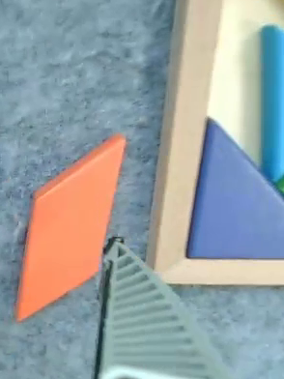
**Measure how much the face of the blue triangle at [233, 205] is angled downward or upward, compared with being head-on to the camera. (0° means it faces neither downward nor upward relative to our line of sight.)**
22° down

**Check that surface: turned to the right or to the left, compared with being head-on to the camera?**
Right

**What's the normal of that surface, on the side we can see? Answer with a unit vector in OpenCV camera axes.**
(0.27, 0.31, -0.91)

